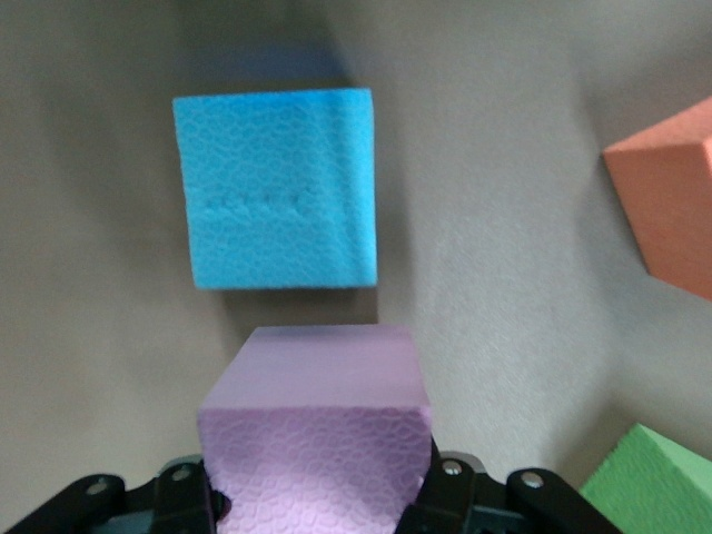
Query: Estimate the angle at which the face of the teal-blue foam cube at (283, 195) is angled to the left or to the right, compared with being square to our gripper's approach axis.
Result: 3 degrees left.
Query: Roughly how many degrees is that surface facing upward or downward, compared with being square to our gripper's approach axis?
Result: 2 degrees down.
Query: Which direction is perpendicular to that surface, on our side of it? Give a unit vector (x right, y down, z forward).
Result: x=-0.05, y=0.15, z=-0.99
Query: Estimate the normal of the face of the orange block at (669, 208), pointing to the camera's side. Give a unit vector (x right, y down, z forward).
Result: x=-0.88, y=0.44, z=0.16
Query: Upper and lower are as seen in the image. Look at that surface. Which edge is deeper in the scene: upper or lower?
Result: Lower.
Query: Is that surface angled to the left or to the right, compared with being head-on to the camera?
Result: Left.
